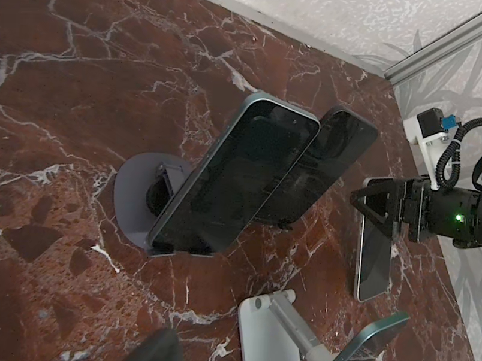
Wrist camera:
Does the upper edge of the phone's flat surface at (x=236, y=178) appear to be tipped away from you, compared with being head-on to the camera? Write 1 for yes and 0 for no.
0

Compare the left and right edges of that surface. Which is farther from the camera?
right

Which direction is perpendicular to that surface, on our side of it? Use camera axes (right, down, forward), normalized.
x=0.31, y=0.70, z=-0.64

